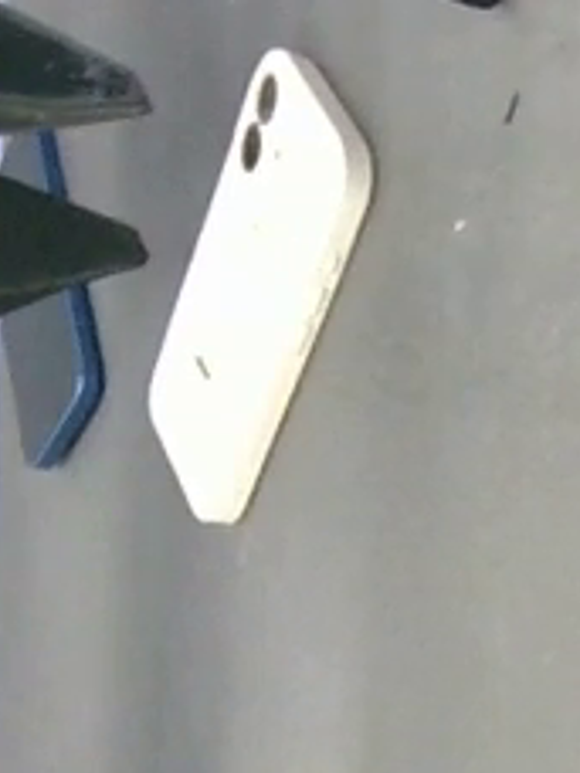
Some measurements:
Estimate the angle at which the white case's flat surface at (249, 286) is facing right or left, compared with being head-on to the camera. left by 65 deg
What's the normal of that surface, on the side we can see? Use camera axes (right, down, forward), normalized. (-0.88, -0.14, -0.45)
